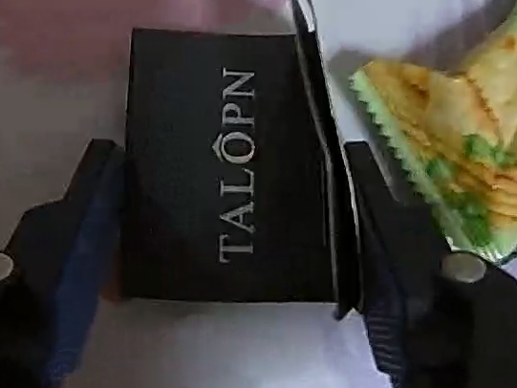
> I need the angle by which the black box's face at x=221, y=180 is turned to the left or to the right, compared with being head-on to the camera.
to the left by 3°
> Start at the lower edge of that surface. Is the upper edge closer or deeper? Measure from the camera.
deeper
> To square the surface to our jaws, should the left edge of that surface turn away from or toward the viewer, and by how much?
turn it toward the viewer by 2°
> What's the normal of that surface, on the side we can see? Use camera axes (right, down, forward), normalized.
x=0.01, y=-0.15, z=-0.99
